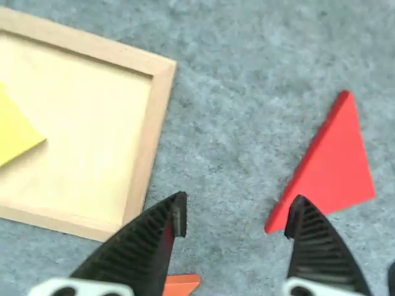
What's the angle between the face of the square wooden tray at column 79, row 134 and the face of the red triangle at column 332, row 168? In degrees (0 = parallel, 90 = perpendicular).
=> 4°.
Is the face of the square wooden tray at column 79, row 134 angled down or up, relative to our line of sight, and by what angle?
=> 21° down.
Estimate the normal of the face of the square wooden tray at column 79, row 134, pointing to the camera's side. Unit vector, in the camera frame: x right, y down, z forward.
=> [-0.03, 0.38, -0.93]
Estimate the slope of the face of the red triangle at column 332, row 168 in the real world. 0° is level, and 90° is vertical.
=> 4°.
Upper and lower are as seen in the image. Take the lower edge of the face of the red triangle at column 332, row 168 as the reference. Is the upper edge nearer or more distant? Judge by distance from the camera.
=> Nearer.
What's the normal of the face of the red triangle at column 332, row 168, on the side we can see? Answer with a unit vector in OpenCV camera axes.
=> [0.04, 0.39, -0.92]
